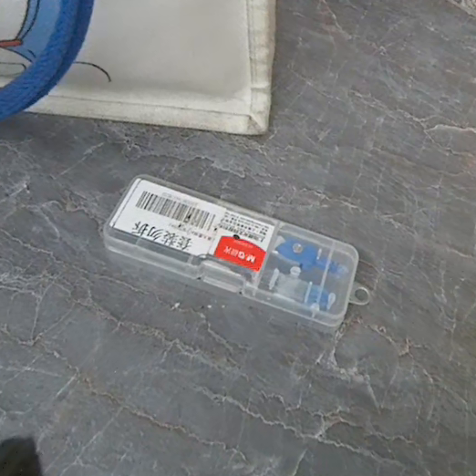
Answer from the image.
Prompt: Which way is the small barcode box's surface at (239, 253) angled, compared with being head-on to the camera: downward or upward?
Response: Up.

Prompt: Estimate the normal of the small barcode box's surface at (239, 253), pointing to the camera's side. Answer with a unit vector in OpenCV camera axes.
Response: x=0.09, y=-0.53, z=-0.84

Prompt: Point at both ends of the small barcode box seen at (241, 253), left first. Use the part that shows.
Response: (110, 208) and (366, 296)

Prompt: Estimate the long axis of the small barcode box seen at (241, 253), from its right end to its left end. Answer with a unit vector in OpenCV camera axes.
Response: x=-0.94, y=-0.31, z=0.10

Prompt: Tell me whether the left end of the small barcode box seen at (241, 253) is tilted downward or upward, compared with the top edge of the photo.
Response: Up.

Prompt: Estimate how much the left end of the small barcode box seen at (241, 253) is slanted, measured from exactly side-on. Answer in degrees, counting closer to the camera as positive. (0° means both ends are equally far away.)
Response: -5

